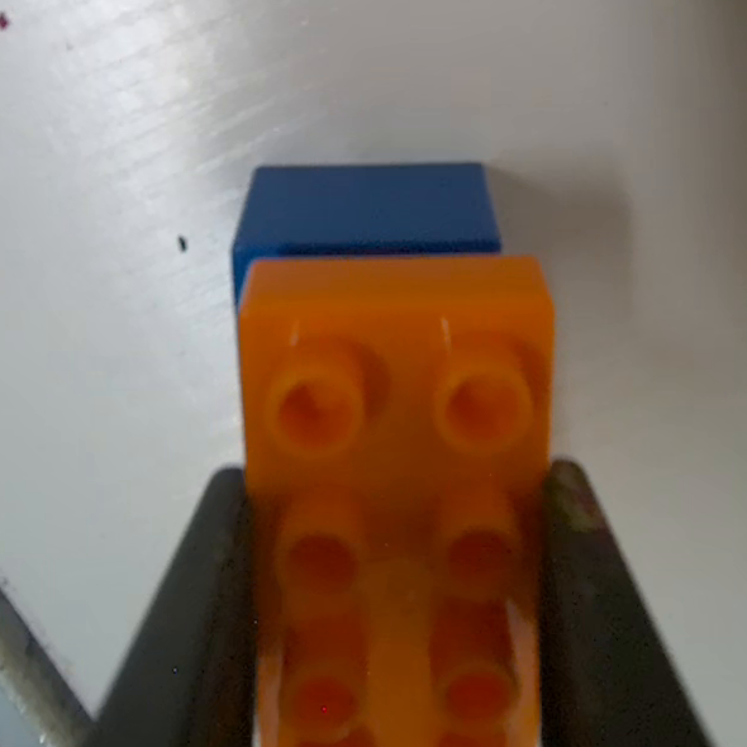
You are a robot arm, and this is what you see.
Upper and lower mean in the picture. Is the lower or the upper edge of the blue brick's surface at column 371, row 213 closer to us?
Lower.
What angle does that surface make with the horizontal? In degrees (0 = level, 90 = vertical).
90°.
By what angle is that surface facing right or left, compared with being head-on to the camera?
Left by 2°.
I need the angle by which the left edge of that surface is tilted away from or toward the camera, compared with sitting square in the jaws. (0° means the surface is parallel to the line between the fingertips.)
Away by 1°.
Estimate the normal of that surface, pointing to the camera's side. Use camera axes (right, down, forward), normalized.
(-0.02, -0.79, -0.61)
